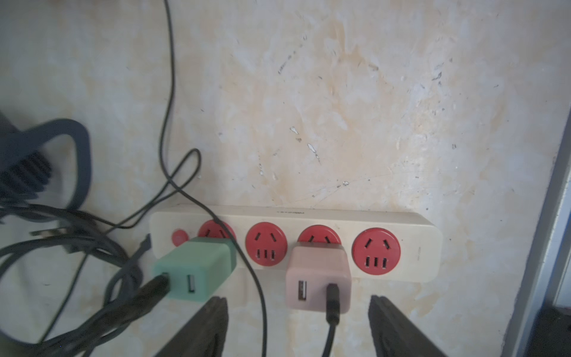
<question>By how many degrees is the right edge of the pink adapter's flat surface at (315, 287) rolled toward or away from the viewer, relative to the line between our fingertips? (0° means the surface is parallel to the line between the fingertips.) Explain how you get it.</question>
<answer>Normal (right, down, forward): [-0.16, 0.07, -0.99]
Line between the fingertips: [1.00, -0.01, -0.03]
Result: toward the viewer by 7°</answer>
